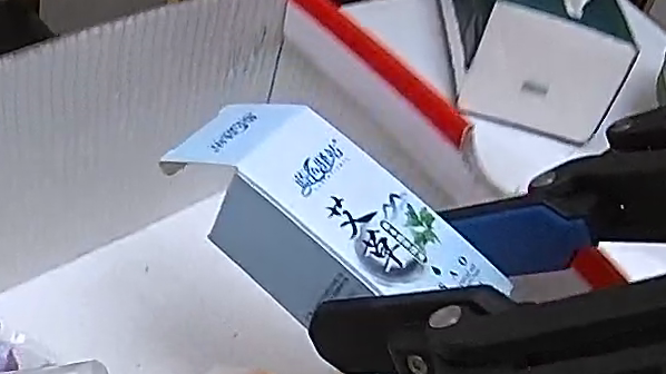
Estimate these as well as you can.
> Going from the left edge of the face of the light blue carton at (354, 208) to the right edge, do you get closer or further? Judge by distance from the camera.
Further.
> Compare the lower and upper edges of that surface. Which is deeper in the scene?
Upper.
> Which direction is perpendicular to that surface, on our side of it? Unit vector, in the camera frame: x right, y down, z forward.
x=0.29, y=-0.54, z=-0.79
